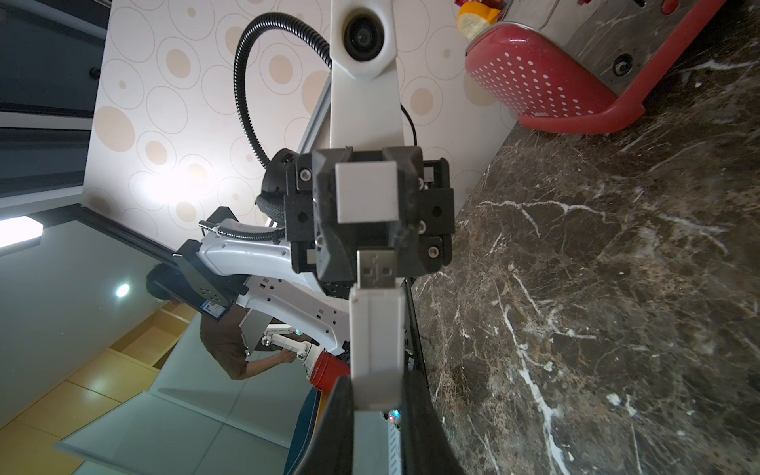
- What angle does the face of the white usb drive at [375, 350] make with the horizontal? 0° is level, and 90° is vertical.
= 85°
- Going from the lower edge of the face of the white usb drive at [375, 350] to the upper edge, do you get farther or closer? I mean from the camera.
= closer
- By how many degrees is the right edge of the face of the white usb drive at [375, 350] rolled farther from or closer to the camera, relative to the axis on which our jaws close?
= 0°
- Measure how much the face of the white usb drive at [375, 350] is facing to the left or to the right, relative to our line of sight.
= left by 1°
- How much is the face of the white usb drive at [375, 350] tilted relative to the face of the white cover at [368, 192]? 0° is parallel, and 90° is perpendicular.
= 5°
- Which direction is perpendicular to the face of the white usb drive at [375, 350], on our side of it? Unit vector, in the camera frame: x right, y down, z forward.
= (0.00, 0.16, -0.99)
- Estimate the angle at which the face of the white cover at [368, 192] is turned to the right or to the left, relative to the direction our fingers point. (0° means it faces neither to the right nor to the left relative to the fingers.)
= right by 2°
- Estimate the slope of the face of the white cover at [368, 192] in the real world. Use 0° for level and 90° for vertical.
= 85°
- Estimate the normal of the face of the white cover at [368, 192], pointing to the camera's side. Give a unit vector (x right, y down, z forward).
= (0.03, 0.08, -1.00)
